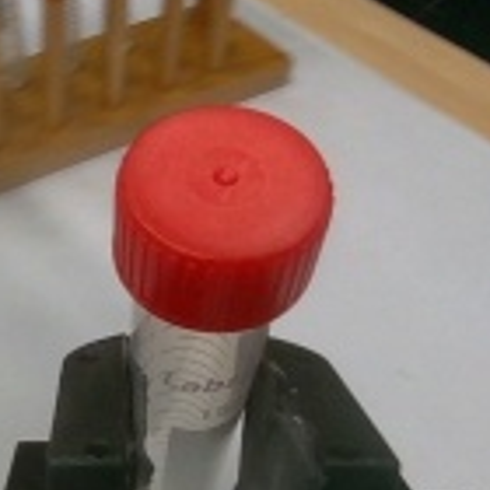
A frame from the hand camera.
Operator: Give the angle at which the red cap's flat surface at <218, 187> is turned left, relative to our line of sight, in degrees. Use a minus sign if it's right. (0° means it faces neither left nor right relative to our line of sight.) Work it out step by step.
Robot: Normal (right, down, forward): x=0.04, y=-0.57, z=-0.82
Result: -1
